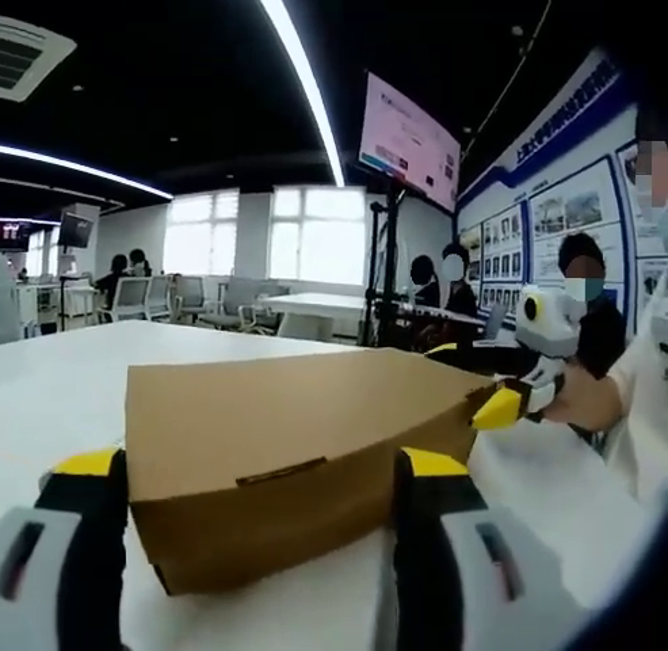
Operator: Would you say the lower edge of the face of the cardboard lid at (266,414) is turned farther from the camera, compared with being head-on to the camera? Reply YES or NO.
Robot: NO
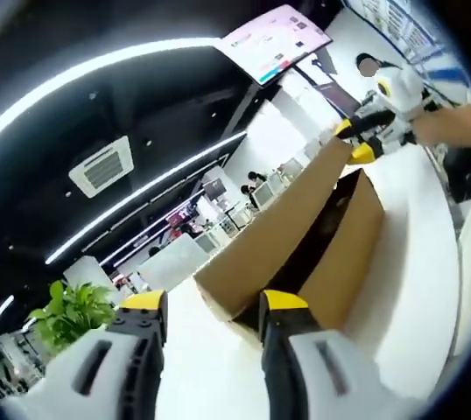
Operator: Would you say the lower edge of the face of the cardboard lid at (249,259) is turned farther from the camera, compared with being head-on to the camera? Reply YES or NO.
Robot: NO
